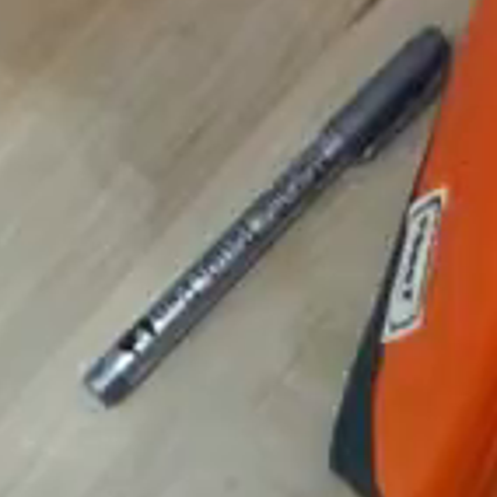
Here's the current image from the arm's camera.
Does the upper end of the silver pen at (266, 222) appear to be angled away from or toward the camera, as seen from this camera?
away from the camera
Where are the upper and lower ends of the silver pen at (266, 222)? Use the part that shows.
(446, 40) and (91, 396)
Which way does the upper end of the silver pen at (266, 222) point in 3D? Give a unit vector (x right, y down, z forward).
(0.70, -0.68, 0.23)
